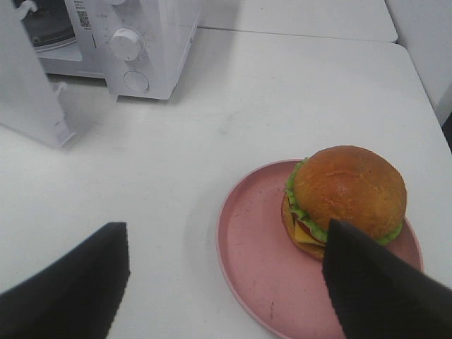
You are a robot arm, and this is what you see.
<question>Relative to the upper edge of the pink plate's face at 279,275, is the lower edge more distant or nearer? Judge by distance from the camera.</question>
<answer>nearer</answer>
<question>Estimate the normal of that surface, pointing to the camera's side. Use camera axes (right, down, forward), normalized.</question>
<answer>[0.03, -0.62, -0.78]</answer>
